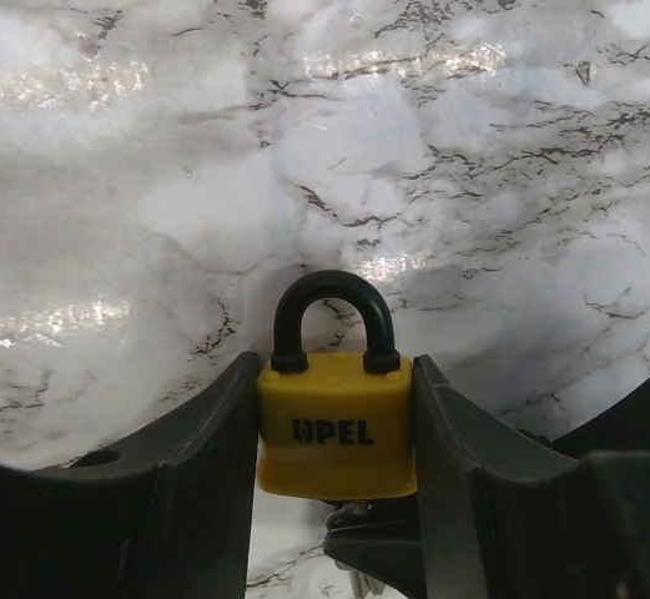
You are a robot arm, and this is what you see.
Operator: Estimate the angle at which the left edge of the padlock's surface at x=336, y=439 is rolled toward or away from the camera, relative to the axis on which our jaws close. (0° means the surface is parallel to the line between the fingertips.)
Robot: 2° away
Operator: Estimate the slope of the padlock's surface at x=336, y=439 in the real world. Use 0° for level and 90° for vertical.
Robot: 18°
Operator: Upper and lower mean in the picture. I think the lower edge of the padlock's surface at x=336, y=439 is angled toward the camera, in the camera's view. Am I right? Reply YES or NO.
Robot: NO
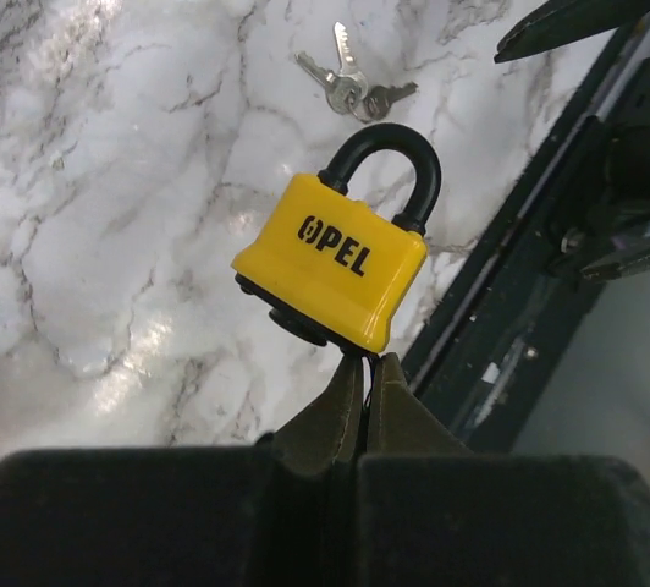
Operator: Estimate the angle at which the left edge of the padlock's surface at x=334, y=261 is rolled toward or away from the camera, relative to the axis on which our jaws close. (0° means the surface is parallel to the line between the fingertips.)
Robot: 2° away
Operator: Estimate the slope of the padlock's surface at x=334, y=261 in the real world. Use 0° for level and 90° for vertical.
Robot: 43°
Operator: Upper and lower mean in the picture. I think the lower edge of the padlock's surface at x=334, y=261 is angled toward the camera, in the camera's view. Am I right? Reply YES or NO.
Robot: YES
